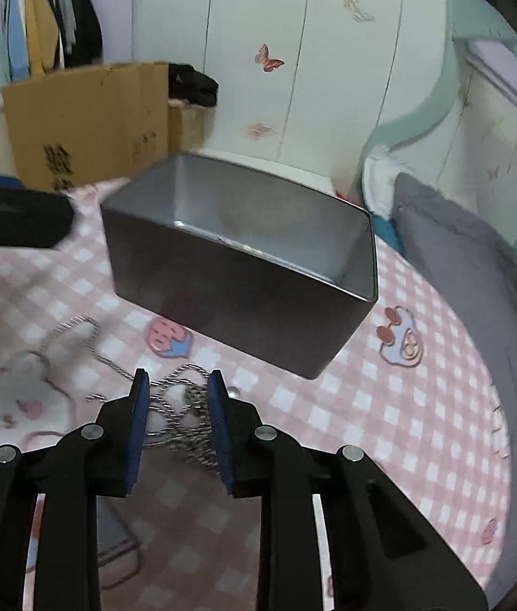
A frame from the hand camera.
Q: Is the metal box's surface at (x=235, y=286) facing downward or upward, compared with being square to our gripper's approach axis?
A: Downward
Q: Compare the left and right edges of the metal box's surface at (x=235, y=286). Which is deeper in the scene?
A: The left edge
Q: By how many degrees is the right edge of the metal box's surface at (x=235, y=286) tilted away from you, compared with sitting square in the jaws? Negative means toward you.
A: -28
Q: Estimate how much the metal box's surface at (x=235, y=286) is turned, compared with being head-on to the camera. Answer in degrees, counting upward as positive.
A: -42
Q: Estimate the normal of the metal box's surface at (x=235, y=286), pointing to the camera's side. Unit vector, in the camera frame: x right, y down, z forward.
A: x=-0.29, y=0.67, z=-0.69
